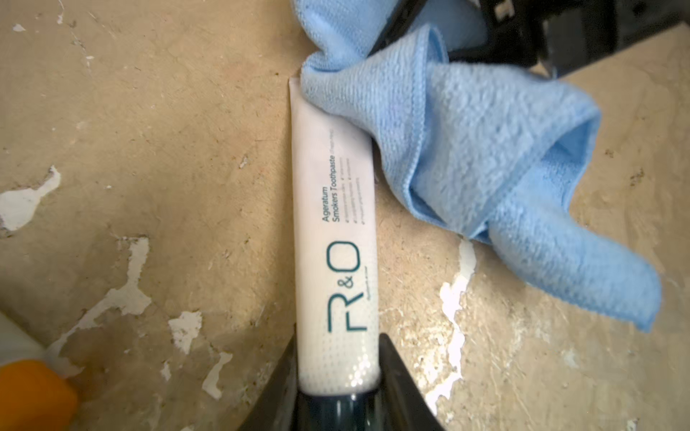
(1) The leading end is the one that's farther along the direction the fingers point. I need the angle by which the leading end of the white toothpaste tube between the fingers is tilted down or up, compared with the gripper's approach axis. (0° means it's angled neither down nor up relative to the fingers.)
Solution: Up by 32°
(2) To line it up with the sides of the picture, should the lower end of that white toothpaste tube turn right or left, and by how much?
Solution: Turn it left by 4°
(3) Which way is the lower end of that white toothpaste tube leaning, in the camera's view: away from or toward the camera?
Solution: Toward the camera
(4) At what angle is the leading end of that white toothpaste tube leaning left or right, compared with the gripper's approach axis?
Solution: Left by 6°
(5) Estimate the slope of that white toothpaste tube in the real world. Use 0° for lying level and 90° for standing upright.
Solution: 12°
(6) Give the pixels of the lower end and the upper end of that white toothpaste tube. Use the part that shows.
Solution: (x=345, y=395) and (x=321, y=76)
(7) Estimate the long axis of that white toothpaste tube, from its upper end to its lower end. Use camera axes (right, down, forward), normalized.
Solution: [0.10, 0.86, -0.50]
